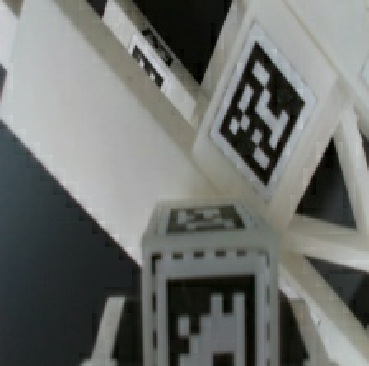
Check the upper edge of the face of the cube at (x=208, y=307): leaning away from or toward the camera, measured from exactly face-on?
toward

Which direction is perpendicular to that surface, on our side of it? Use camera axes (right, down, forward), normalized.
x=-0.01, y=0.12, z=-0.99

